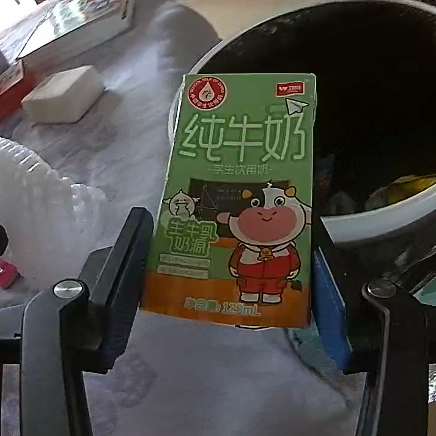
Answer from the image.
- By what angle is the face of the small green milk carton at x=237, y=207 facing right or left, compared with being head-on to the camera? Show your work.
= Normal (right, down, forward): x=-0.18, y=-0.27, z=-0.94
Result: 8° left
